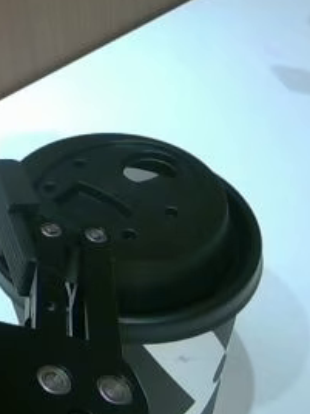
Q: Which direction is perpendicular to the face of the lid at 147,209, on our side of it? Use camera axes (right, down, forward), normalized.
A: x=0.03, y=-0.76, z=-0.65
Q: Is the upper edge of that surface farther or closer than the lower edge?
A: Farther
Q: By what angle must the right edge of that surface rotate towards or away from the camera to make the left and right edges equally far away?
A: Turn it 2 degrees towards the camera
